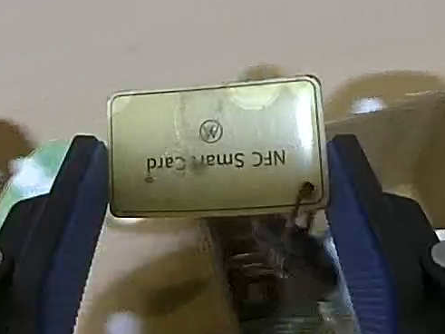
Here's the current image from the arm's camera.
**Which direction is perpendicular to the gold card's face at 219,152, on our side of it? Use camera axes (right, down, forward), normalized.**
x=-0.07, y=0.06, z=-1.00

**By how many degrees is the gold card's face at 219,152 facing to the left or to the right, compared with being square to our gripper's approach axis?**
left by 7 degrees

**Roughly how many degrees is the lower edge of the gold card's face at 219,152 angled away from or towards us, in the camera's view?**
away by 2 degrees

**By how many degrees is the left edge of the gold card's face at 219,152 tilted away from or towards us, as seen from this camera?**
away by 5 degrees

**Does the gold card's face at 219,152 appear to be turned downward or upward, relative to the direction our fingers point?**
up

